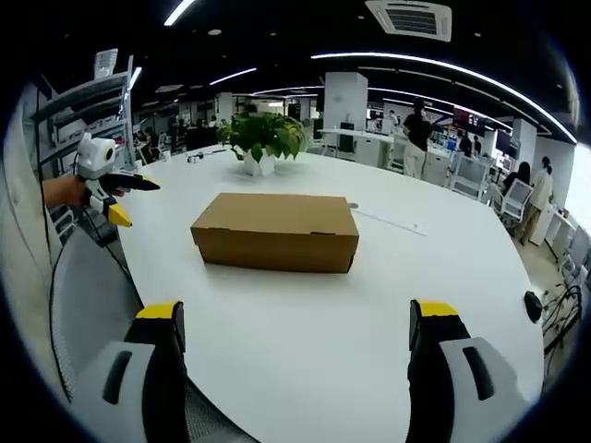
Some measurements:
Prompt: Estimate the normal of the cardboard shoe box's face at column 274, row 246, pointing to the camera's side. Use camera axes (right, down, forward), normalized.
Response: (-0.07, 0.54, -0.84)

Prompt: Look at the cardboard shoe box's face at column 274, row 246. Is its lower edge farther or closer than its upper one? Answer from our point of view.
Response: farther

